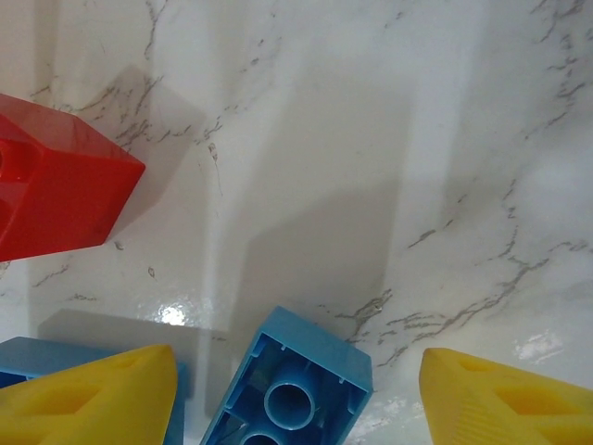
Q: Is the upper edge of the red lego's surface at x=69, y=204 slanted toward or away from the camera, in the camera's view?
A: toward
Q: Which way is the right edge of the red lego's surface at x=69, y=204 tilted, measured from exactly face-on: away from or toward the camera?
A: away
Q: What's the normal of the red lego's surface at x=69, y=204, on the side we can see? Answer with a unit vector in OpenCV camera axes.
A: x=0.83, y=0.55, z=-0.10
